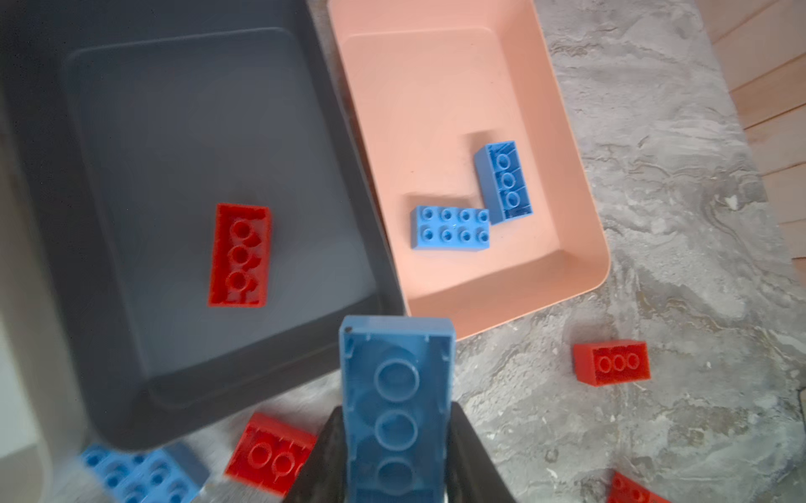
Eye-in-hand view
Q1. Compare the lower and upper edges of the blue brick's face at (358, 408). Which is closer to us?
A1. upper

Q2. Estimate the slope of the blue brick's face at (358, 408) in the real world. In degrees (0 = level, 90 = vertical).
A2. 26 degrees

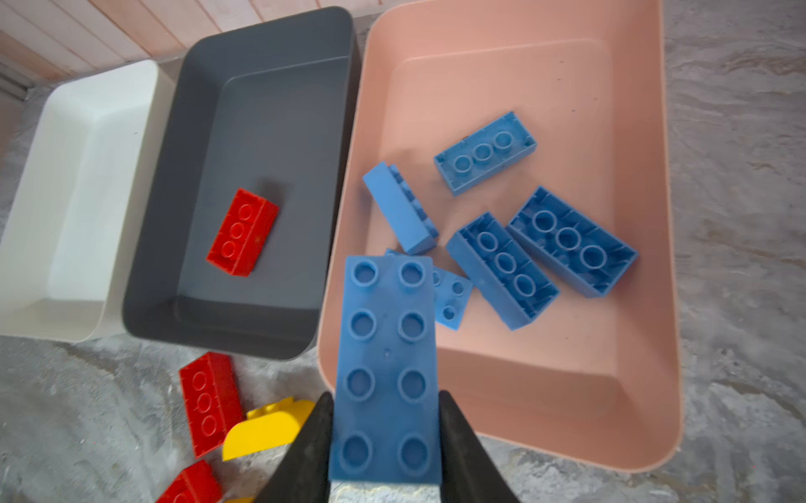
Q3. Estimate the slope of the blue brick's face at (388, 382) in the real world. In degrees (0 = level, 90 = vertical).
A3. 17 degrees

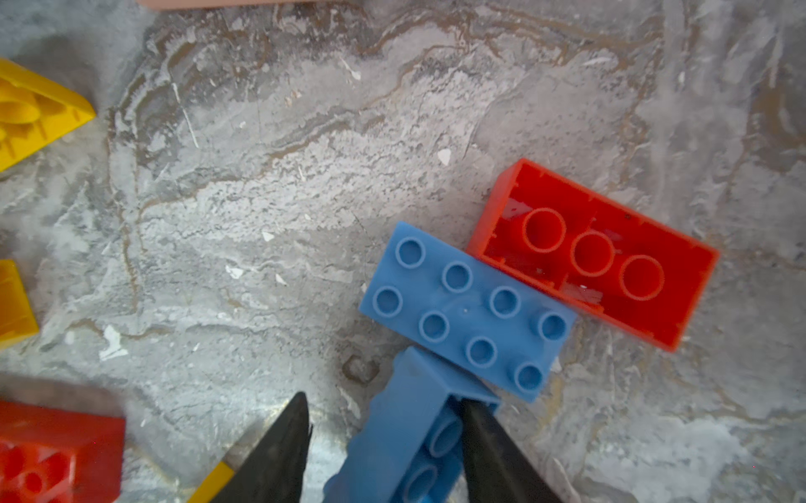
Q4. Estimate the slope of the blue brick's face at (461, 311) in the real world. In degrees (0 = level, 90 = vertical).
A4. 1 degree

